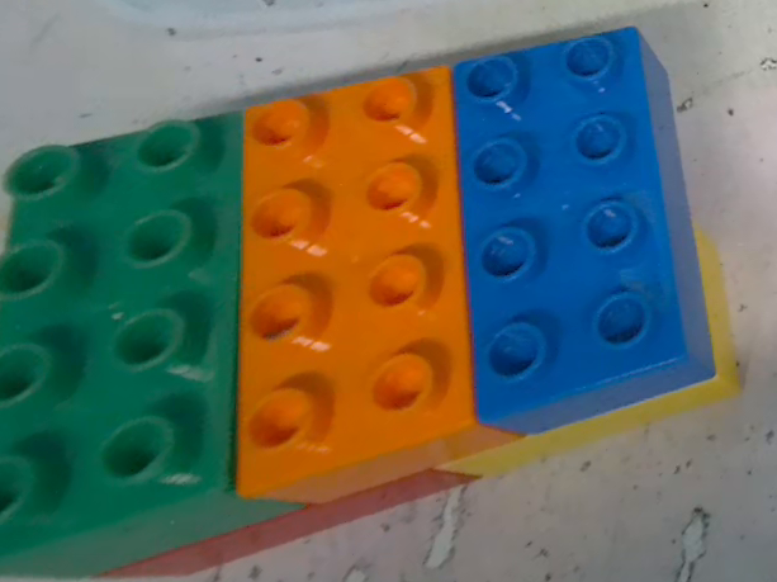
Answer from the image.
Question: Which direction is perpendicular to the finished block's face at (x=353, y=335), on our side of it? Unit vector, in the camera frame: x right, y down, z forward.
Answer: x=-0.50, y=-0.27, z=-0.82

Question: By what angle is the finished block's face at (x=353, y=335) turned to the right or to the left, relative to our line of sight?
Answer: 32° left

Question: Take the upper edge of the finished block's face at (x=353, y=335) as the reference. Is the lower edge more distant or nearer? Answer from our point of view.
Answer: nearer

